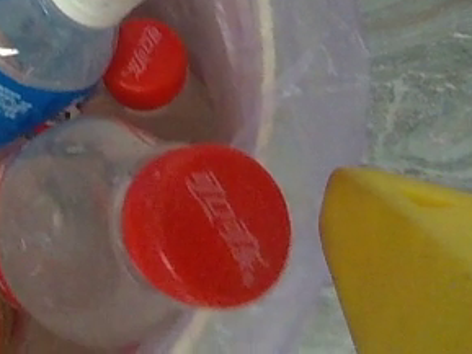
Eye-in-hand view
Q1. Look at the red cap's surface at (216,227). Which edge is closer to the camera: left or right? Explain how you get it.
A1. Normal (right, down, forward): [0.39, -0.15, -0.91]
Result: The left edge.

